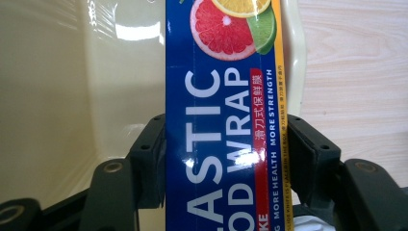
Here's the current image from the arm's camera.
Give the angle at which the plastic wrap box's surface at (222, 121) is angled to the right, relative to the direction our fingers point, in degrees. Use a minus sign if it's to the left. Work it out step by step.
Normal (right, down, forward): (0.05, -0.11, -0.99)
Fingers: (0.00, -0.30, 0.95)
Result: 3

